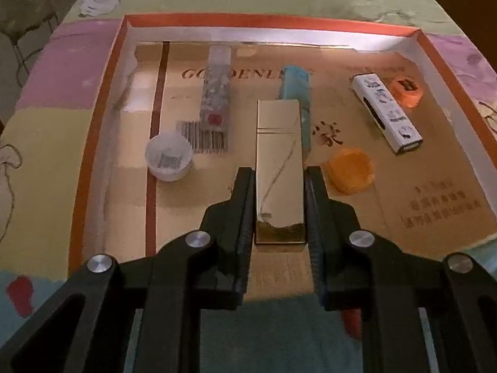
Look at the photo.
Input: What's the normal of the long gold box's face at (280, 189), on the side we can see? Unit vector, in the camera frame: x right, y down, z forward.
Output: [-0.05, -0.39, -0.92]
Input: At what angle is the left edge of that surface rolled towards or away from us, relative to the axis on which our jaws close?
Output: Towards by 1°
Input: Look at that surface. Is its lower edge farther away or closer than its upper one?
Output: Closer
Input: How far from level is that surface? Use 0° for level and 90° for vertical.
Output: 10°
